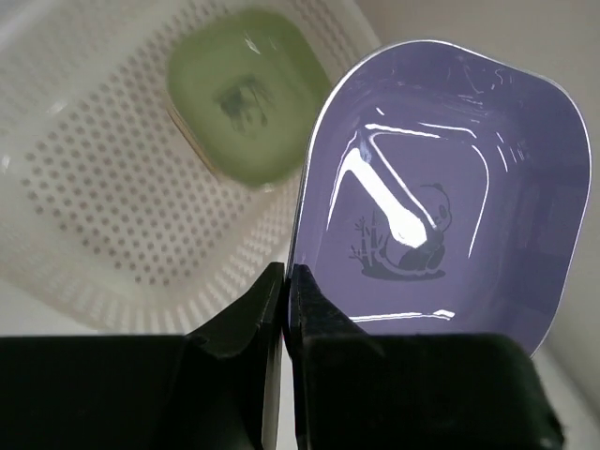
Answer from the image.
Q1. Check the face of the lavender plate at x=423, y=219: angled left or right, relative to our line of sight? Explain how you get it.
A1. Normal (right, down, forward): [0.21, 0.06, -0.97]
Result: Right.

